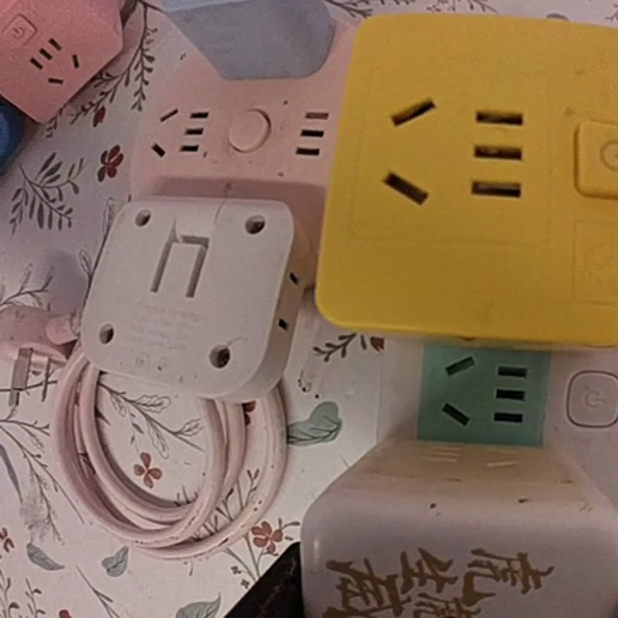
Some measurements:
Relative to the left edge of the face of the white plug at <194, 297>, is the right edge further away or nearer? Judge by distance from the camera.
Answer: Nearer.
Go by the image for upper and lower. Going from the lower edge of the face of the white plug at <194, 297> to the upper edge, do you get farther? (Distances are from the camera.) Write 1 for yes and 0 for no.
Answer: 1
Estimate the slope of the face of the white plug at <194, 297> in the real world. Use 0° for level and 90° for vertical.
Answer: 12°.
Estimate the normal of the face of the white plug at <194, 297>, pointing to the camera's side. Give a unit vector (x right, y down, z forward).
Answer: [-0.28, -0.30, -0.91]
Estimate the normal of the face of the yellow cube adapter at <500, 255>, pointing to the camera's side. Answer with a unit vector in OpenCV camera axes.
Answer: [-0.33, -0.10, -0.94]
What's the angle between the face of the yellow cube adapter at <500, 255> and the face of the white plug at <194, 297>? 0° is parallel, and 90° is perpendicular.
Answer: 12°.
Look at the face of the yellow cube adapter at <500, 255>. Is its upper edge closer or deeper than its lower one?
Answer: Deeper.
